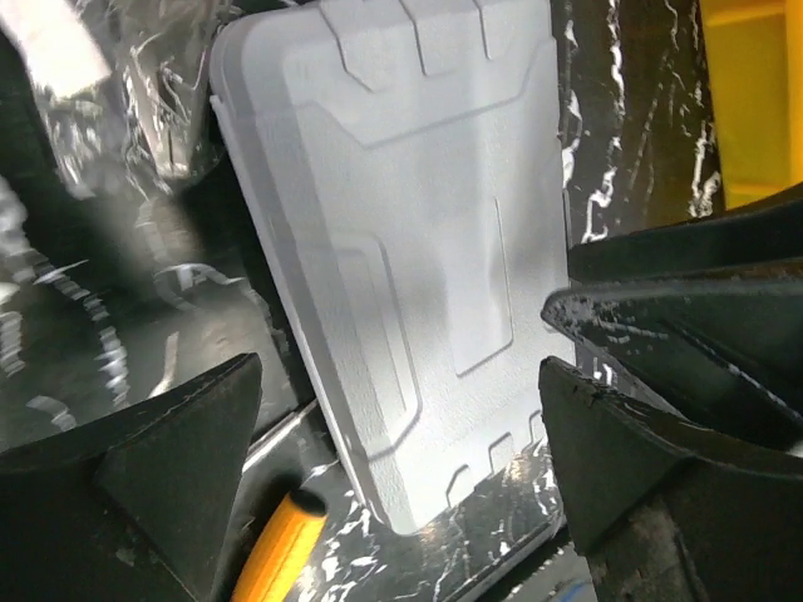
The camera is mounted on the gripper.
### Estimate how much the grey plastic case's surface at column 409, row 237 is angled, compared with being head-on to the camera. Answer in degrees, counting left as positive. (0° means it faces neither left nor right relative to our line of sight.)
-35

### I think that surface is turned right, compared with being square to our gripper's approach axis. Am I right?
yep

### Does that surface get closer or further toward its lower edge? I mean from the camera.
further

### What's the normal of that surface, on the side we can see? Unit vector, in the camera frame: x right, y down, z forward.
[0.56, 0.27, -0.78]

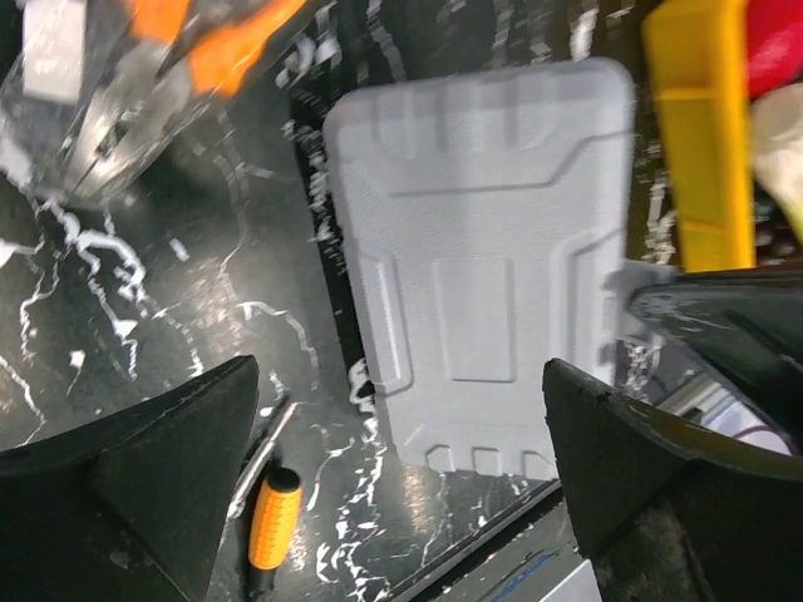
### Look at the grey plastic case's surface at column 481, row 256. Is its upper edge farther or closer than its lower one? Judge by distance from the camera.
closer

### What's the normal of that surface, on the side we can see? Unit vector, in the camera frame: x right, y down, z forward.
[-0.26, 0.47, -0.84]

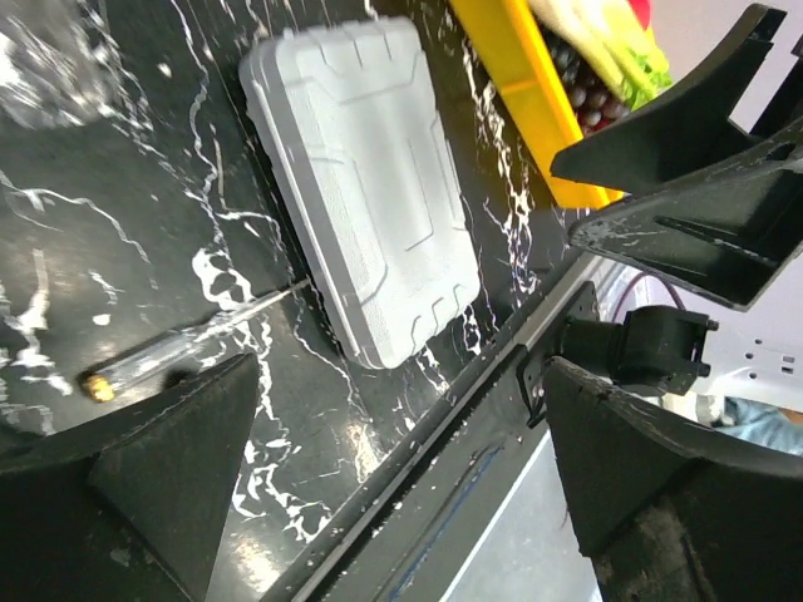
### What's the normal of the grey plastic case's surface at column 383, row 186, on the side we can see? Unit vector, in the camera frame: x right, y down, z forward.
[0.72, 0.07, -0.69]

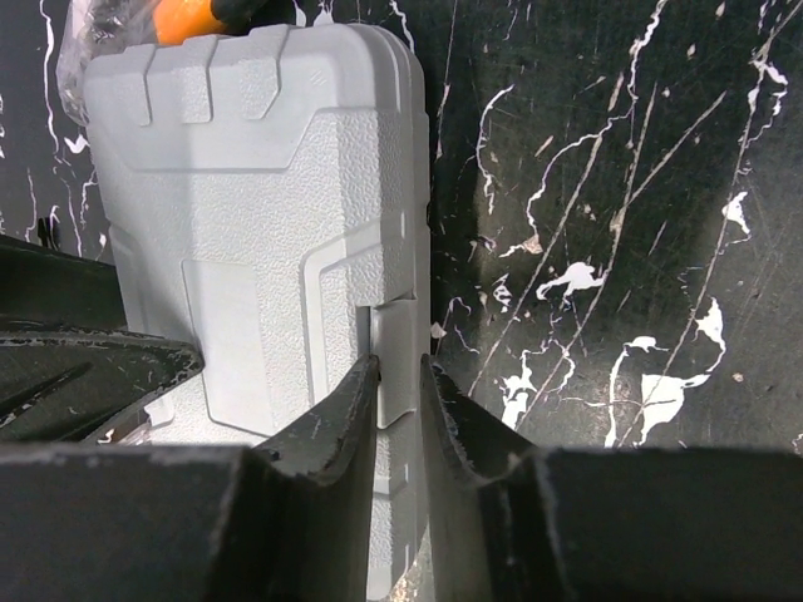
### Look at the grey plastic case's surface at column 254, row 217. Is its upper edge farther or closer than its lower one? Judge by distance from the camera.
closer

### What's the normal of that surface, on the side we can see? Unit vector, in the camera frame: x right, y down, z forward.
[-0.41, 0.29, -0.87]

